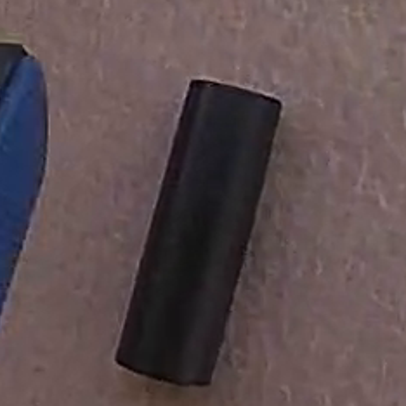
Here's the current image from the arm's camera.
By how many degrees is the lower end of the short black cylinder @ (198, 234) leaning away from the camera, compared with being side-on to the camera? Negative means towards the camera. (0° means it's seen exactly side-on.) 2
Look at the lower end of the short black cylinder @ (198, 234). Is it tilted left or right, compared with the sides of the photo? Left.
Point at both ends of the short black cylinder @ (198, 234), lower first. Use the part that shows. (159, 380) and (237, 87)
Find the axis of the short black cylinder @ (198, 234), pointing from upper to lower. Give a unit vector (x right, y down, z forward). x=-0.25, y=0.97, z=0.01
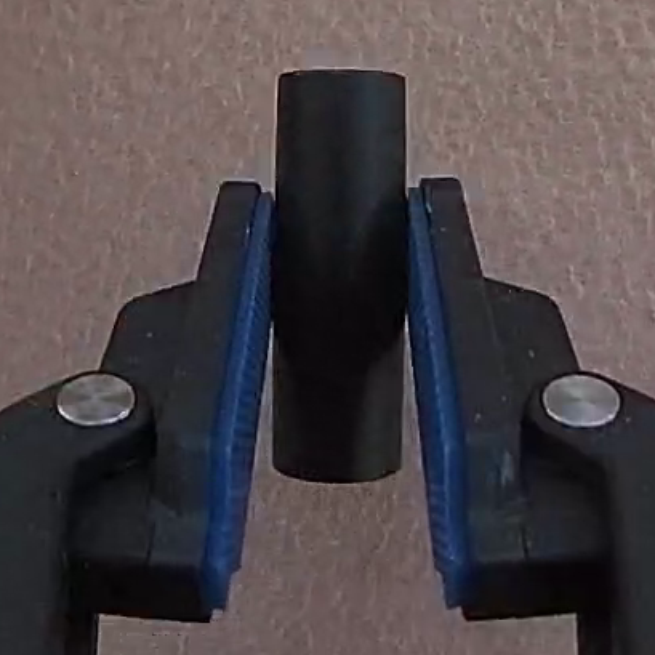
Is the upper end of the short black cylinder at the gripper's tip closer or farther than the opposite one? Closer.
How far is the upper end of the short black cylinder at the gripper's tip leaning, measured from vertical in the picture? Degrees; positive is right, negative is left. -1
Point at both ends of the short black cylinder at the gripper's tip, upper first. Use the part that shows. (336, 69) and (340, 484)
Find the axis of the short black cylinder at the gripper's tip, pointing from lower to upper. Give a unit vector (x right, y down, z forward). x=-0.01, y=-0.98, z=-0.19
